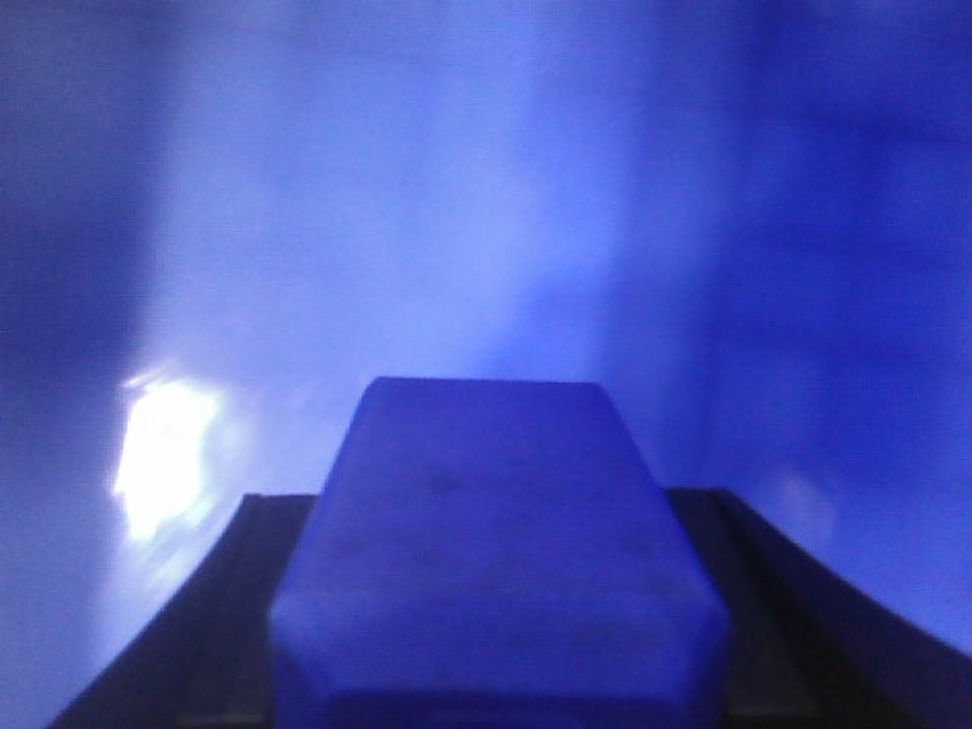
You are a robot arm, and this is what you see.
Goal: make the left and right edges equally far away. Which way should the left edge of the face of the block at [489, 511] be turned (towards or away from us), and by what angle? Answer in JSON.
{"turn": "none", "degrees": 0}
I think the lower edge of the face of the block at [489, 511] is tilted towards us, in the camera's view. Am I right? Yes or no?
yes
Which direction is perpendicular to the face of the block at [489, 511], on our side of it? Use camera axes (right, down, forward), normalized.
(0.00, -0.94, -0.35)
